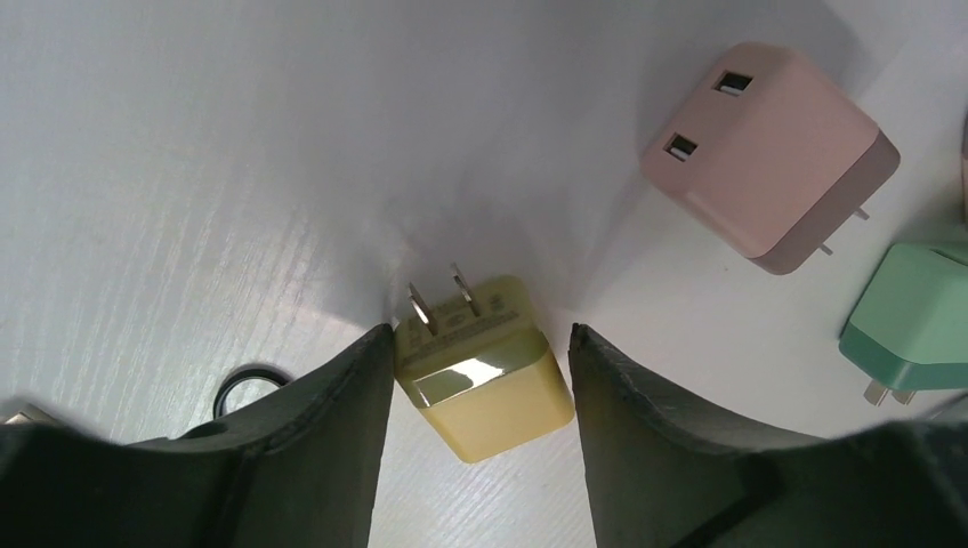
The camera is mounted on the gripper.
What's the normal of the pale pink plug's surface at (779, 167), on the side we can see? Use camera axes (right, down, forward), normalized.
x=0.07, y=0.46, z=-0.89
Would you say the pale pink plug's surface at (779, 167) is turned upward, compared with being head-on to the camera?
no
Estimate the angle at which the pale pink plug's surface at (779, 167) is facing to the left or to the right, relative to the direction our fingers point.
5 degrees to the right
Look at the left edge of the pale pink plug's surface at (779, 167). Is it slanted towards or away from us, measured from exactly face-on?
towards us
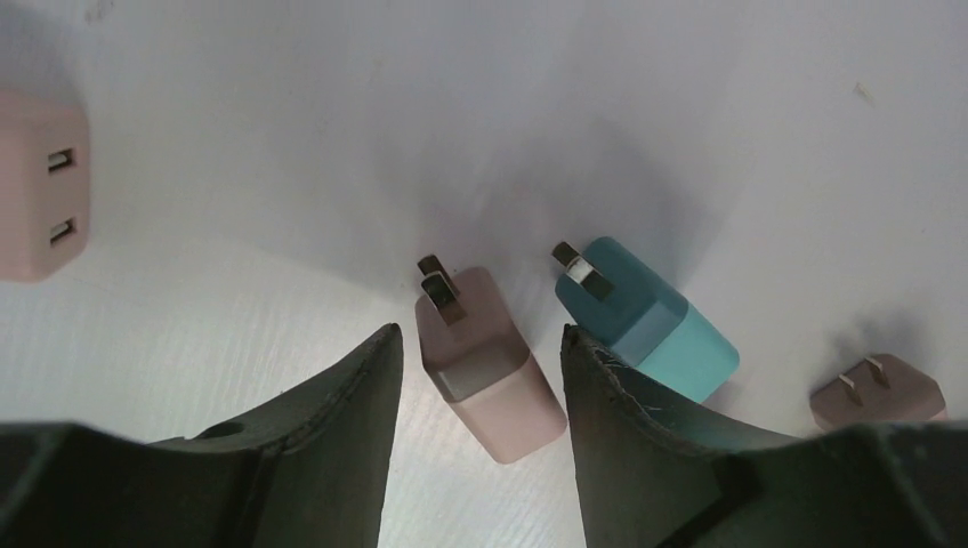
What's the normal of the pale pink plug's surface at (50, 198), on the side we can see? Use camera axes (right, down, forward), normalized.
x=0.95, y=0.17, z=0.25
